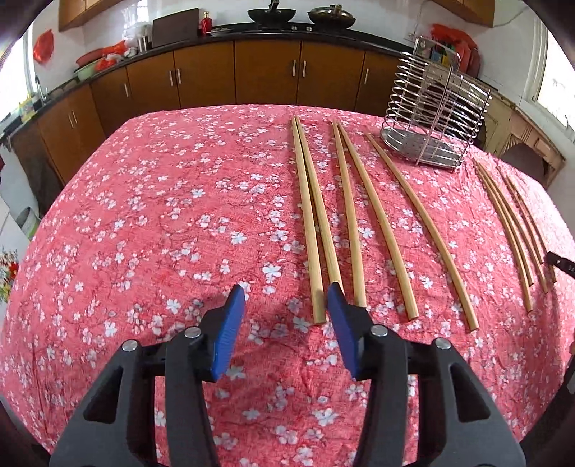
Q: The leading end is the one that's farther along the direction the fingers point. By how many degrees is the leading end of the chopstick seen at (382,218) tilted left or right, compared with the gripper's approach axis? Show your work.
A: Ends: upper (337,122); lower (413,319)
Axis, lower to upper (right, down, forward): x=-0.03, y=-0.79, z=0.61
Fingers: x=-0.01, y=-0.26, z=0.96
Result: 2 degrees left
